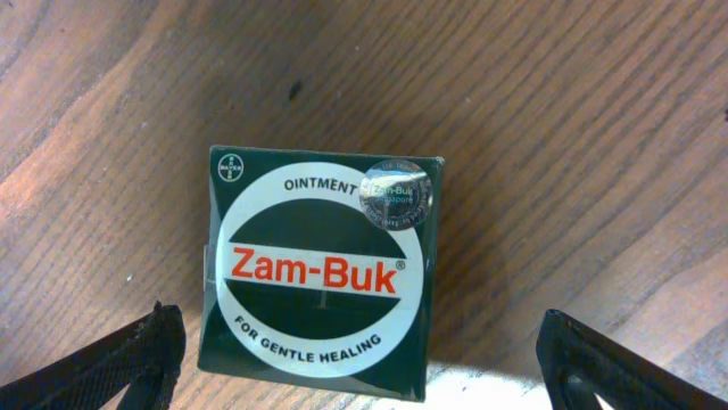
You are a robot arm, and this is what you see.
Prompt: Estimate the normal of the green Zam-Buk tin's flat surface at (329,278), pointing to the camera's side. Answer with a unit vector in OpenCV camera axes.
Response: [-0.15, -0.01, -0.99]

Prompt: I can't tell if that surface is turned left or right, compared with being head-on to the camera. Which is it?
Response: left

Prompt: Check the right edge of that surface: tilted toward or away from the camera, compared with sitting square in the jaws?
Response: toward

